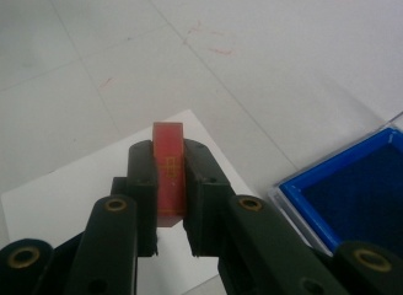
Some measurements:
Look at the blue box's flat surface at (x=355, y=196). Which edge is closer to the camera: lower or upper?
Lower.
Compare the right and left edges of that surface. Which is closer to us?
Left.
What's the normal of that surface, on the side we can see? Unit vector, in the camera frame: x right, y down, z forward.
(0.10, -0.49, -0.86)
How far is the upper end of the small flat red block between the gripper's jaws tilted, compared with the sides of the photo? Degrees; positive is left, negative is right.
4
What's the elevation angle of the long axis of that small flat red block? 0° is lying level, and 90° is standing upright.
3°.
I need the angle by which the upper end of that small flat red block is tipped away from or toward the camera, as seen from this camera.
22° away.
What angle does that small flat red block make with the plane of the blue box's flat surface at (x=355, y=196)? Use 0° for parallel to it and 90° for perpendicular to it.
3°.
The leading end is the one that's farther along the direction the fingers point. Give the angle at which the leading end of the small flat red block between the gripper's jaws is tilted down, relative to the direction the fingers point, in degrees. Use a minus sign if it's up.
-46
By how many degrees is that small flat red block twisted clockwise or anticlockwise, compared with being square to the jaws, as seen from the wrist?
1° anticlockwise.
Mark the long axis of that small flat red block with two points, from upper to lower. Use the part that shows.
(x=167, y=121) and (x=174, y=226)
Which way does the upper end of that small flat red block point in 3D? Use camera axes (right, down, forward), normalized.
(-0.11, -0.89, 0.43)
